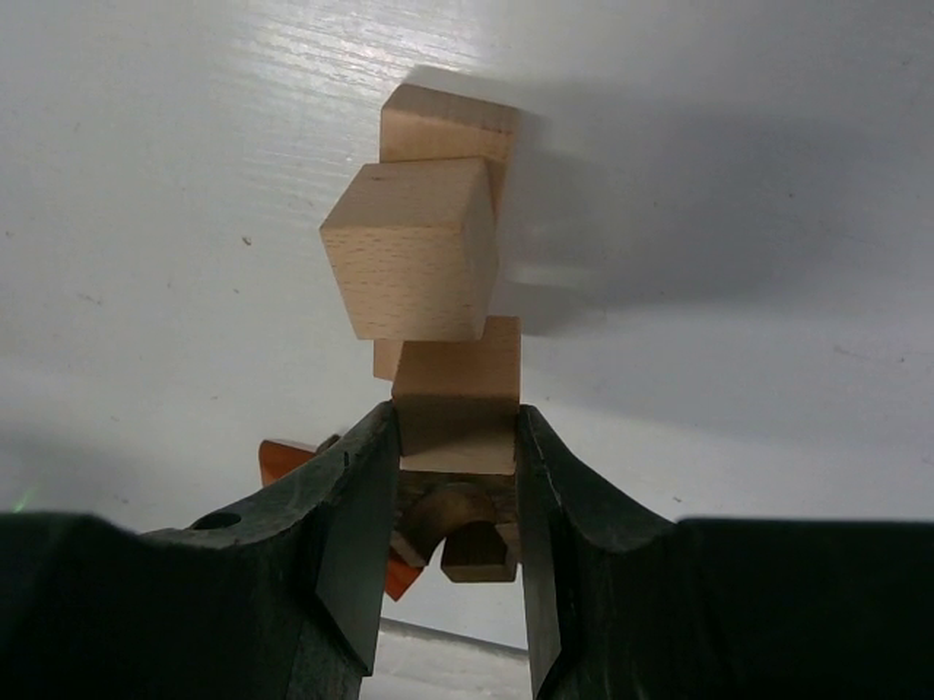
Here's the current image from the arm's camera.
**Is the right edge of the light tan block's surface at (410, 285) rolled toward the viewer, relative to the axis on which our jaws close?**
yes

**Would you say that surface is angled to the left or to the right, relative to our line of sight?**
left

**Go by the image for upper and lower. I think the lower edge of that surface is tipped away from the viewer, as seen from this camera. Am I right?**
yes

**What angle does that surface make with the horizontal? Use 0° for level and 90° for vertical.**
1°

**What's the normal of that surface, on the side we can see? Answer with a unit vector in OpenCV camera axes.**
[-0.18, 0.66, -0.73]

